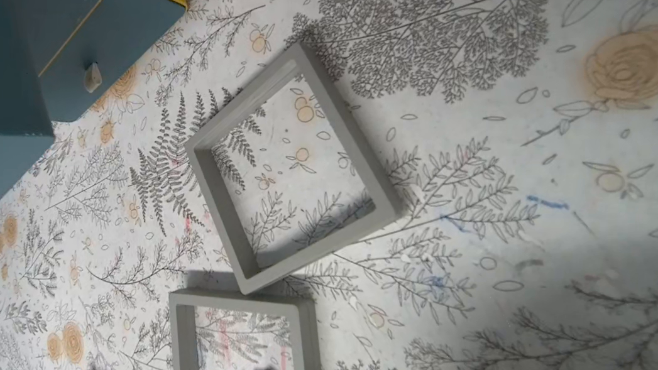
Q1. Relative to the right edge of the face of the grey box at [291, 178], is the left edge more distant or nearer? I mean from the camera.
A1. More distant.

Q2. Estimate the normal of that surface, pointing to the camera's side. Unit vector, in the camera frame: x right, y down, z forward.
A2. [-0.41, 0.02, -0.91]

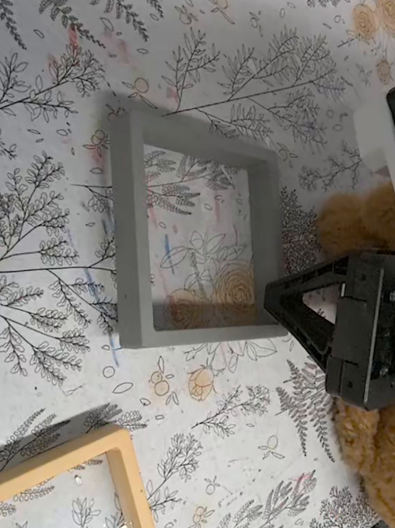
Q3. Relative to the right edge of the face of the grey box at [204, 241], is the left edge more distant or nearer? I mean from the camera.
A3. Nearer.

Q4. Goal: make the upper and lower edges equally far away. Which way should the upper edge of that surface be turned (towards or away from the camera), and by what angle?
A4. Turn it towards the camera by 11 degrees.

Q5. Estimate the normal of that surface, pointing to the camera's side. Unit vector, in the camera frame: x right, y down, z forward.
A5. [0.54, -0.13, -0.83]

